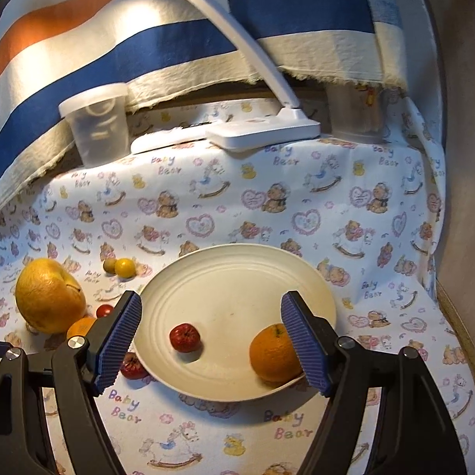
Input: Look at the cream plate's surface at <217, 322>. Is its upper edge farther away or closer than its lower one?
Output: Farther away.
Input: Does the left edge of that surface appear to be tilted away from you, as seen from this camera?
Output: Yes.
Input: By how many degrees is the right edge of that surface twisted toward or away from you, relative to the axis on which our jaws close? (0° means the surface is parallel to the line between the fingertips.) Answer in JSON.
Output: {"direction": "toward", "degrees": 8}
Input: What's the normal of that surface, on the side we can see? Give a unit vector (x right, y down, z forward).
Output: x=-0.09, y=-0.83, z=-0.56
